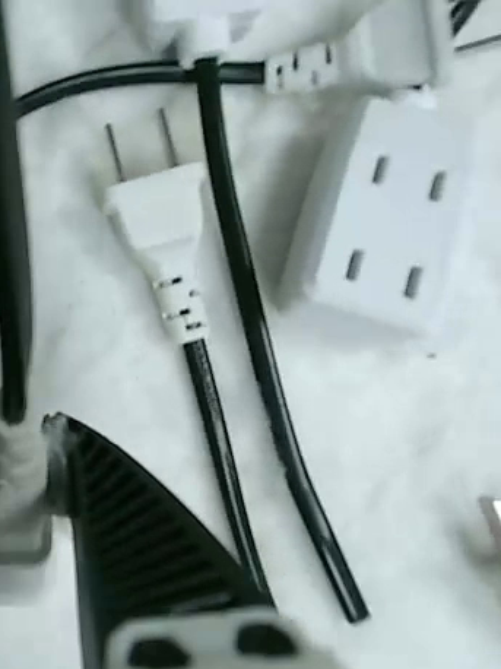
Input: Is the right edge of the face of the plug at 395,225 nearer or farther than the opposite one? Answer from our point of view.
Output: farther
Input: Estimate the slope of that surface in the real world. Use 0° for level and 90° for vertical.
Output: 1°
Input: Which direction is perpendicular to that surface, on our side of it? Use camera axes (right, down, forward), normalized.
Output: x=0.27, y=-0.01, z=-0.96
